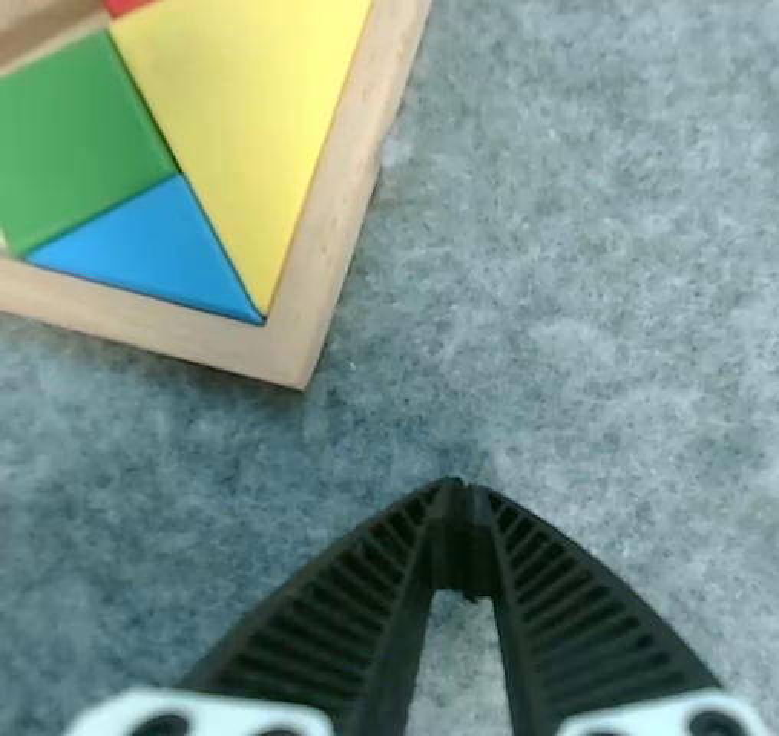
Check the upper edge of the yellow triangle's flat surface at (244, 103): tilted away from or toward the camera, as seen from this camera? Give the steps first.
Normal (right, down, forward): (-0.12, -0.14, -0.98)
Result: away
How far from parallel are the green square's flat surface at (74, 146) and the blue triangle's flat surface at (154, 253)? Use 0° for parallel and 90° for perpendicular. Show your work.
Normal (right, down, forward): (-0.15, -0.14, -0.98)
Other normal: (-0.15, -0.15, -0.98)
Result: 1°
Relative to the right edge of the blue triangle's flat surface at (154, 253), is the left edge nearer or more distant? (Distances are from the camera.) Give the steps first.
Normal (right, down, forward): (-0.15, -0.15, -0.98)
Result: more distant
